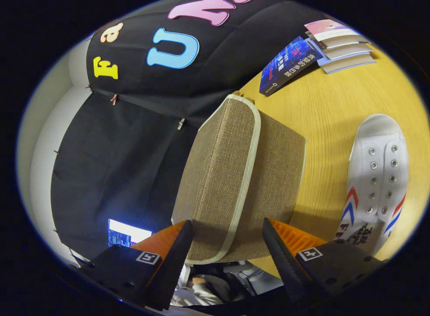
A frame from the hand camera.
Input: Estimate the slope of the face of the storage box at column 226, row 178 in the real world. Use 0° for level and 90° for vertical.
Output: 88 deg
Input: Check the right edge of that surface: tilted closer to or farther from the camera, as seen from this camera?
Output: Farther
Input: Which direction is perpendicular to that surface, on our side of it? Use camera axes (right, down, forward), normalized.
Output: (0.41, -0.08, -0.91)
